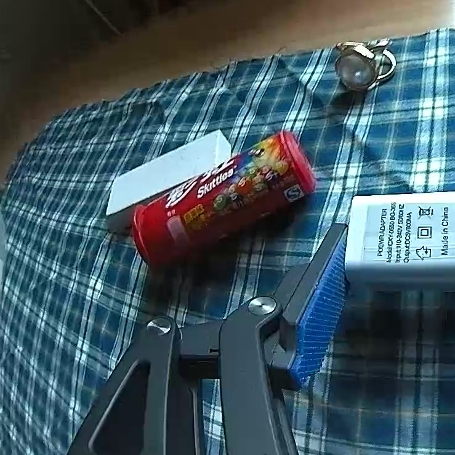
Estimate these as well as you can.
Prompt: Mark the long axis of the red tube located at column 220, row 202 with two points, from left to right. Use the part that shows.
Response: column 136, row 248 and column 306, row 157

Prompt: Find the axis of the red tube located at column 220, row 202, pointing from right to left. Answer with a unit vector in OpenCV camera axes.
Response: x=-0.84, y=0.43, z=0.32

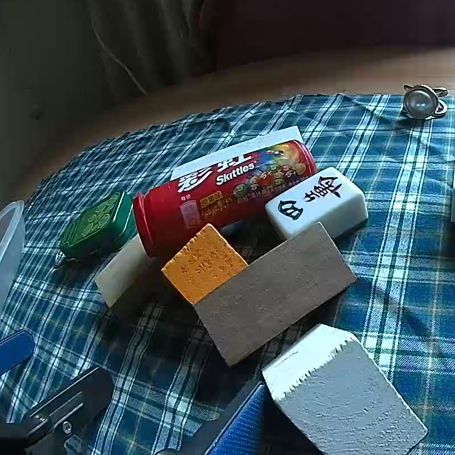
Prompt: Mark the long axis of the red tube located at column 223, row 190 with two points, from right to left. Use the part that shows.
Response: column 312, row 157 and column 138, row 231

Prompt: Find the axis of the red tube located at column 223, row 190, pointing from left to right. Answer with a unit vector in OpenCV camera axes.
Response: x=0.92, y=-0.39, z=0.10

